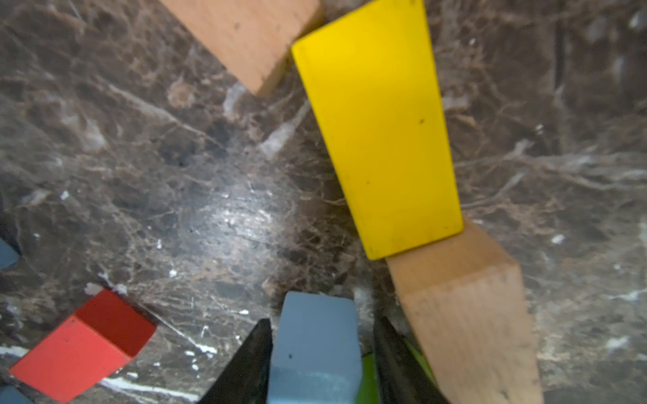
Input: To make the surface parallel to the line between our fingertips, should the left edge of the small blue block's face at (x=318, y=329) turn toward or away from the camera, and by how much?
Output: turn it away from the camera by 7 deg
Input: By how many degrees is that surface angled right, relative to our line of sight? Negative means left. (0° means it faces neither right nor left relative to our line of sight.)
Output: 8
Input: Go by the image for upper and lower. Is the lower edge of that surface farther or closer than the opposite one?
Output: closer
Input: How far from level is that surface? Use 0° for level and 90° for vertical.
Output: 78 deg
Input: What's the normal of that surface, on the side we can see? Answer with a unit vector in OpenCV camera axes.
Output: x=0.13, y=-0.80, z=-0.59
